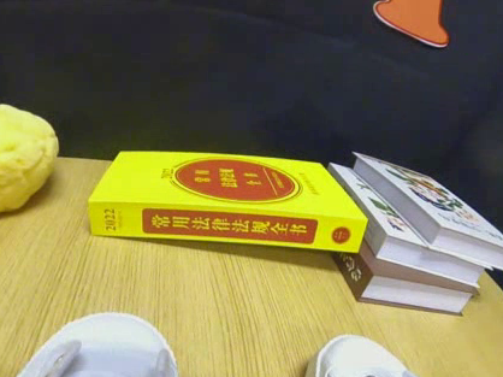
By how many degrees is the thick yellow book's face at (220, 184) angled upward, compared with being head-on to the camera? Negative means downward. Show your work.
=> Normal (right, down, forward): (0.13, -0.91, -0.40)
Result: 66
